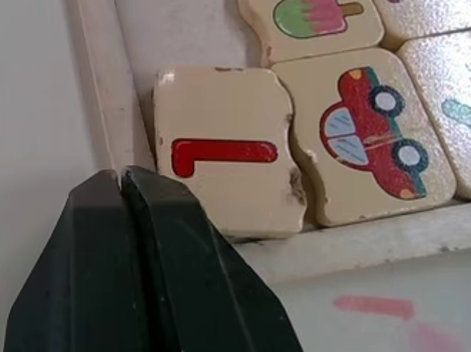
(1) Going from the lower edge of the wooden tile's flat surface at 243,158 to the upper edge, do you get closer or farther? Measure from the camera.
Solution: farther
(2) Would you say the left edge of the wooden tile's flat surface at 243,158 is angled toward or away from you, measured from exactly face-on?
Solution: toward
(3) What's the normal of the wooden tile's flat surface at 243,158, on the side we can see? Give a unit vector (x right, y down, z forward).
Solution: [0.21, -0.31, -0.93]
